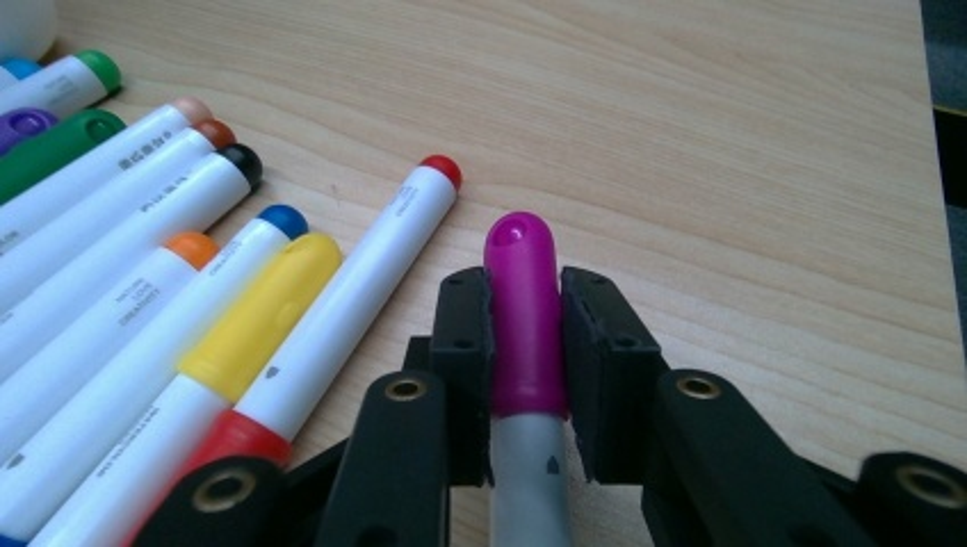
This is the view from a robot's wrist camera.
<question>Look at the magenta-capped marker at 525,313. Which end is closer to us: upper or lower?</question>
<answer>Lower.</answer>
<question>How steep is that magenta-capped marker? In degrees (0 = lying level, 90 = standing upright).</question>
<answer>1 degree.</answer>
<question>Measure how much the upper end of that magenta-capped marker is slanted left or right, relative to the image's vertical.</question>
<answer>3 degrees left.</answer>
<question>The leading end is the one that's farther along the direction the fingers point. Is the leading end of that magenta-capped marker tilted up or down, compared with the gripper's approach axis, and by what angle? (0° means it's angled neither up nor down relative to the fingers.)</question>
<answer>38 degrees up.</answer>
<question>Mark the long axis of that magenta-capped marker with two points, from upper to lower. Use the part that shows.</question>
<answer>520,212 and 530,418</answer>
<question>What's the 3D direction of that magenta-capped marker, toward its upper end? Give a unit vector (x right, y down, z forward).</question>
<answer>(0.01, -0.83, 0.56)</answer>
